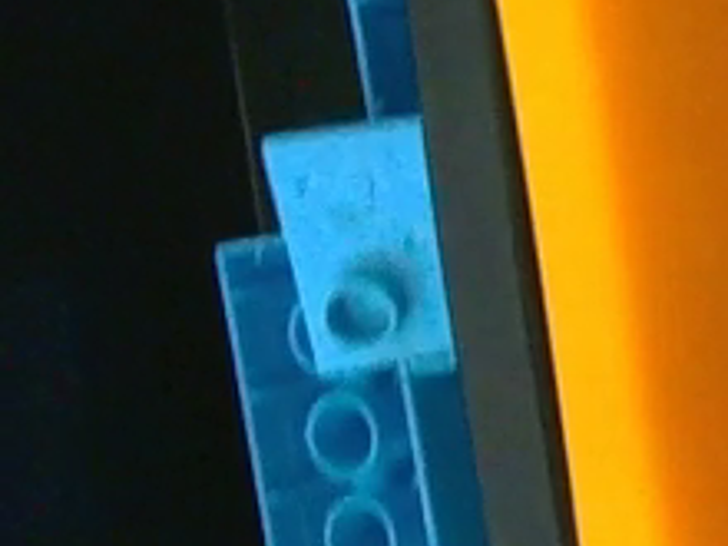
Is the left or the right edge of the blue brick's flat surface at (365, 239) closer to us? Right.
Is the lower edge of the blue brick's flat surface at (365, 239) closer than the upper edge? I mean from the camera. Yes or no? No.
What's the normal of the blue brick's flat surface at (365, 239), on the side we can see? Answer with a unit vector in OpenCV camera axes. [-0.36, 0.18, -0.91]
